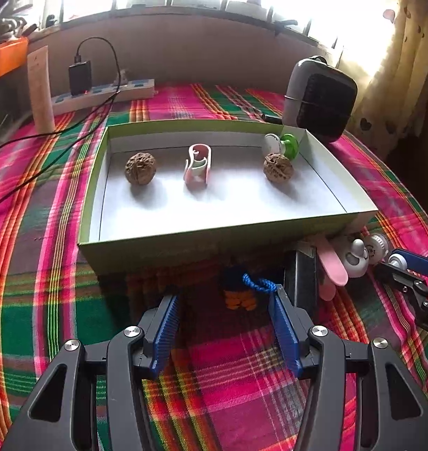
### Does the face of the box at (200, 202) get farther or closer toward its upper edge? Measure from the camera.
farther

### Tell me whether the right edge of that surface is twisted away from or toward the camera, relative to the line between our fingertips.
away

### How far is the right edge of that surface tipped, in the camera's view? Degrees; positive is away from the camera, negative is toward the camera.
7

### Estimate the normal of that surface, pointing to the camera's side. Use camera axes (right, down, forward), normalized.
[0.14, -0.61, -0.78]

